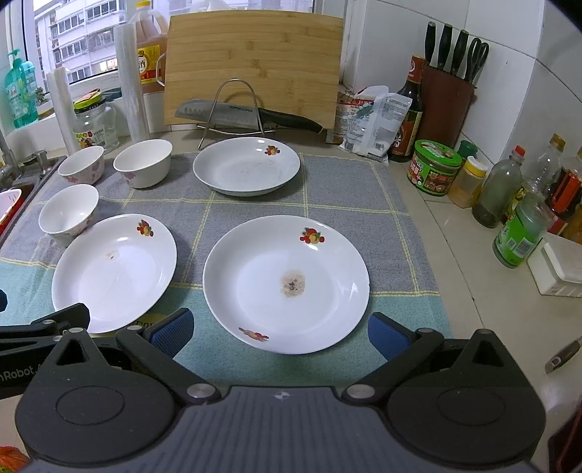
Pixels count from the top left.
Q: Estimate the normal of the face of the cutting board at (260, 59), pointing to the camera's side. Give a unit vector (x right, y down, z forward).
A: x=0.06, y=0.46, z=-0.89
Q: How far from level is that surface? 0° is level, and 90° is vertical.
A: 71°.
